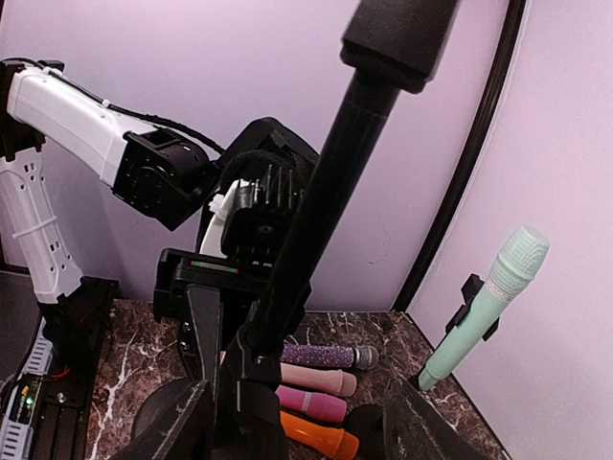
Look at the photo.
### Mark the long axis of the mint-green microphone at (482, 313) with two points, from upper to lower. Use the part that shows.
(537, 231) and (418, 389)

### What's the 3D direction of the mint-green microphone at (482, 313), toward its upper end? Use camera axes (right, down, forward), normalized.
x=0.26, y=-0.82, z=-0.51

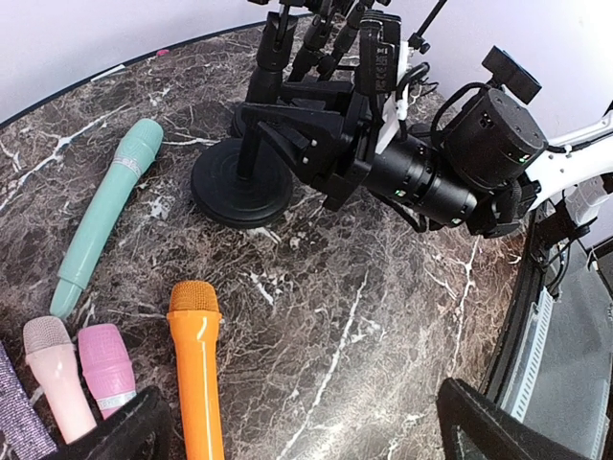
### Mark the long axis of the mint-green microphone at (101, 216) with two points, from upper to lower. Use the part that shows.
(155, 122) and (58, 317)

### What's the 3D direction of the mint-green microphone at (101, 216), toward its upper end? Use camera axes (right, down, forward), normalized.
x=0.20, y=-0.86, z=0.47

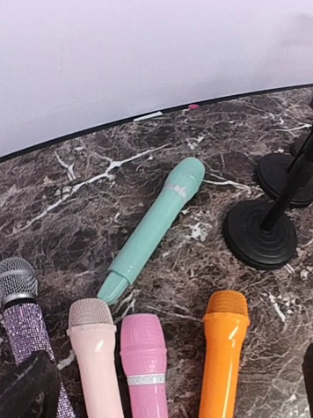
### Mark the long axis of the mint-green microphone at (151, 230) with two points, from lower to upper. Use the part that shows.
(103, 300) and (199, 160)

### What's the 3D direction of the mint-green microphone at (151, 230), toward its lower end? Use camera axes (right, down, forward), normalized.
x=-0.50, y=0.70, z=-0.51

